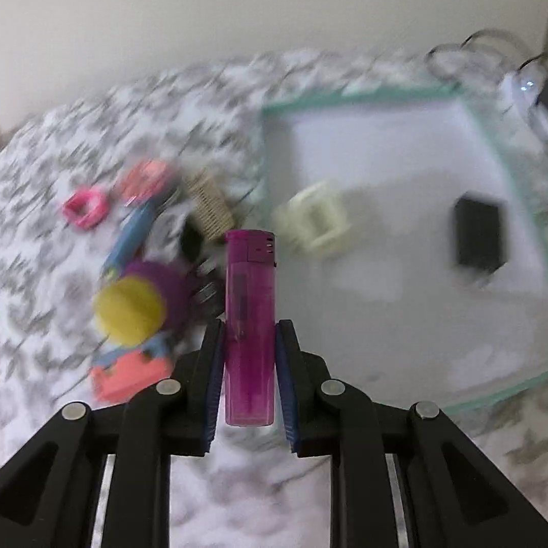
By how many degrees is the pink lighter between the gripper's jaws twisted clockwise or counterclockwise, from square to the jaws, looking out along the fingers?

CW by 3°

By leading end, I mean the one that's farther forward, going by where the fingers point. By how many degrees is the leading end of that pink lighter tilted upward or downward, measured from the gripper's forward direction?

Up by 61°

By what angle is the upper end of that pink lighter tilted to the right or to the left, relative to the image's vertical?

Right by 2°

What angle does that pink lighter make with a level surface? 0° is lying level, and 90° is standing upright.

14°

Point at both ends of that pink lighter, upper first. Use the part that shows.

254,230 and 246,425

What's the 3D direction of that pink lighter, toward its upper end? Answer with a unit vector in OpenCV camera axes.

x=0.02, y=-0.99, z=0.16

